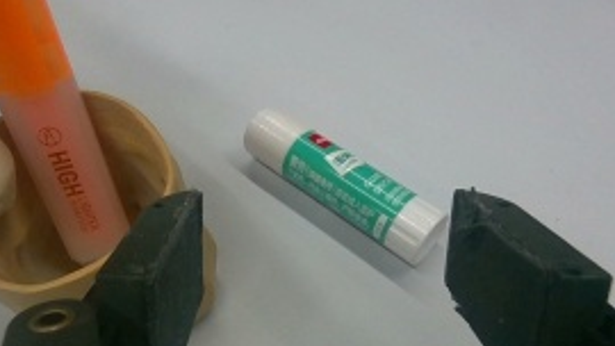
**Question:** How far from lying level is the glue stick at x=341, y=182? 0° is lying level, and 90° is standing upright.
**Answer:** 0°

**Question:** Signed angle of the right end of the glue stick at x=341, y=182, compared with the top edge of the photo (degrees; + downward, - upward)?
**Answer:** 34

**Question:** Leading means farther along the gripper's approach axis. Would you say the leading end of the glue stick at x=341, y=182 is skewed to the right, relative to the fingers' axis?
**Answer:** no

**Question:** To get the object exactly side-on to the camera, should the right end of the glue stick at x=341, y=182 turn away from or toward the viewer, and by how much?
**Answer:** turn it away from the viewer by 23°

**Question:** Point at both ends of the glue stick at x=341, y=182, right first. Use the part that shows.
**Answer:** x=434, y=244 and x=250, y=122

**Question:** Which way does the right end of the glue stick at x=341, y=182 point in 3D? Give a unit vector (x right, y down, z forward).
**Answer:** [0.74, 0.51, -0.44]

